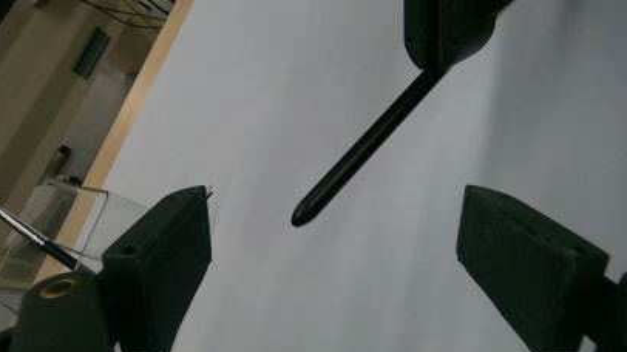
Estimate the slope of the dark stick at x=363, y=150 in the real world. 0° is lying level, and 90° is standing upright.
14 degrees.
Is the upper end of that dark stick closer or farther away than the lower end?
Farther away.
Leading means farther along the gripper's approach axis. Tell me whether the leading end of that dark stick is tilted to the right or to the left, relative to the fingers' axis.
Right.
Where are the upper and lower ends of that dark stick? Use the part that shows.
x=440, y=67 and x=294, y=225
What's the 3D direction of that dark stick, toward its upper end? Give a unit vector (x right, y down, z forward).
[0.66, -0.69, 0.29]
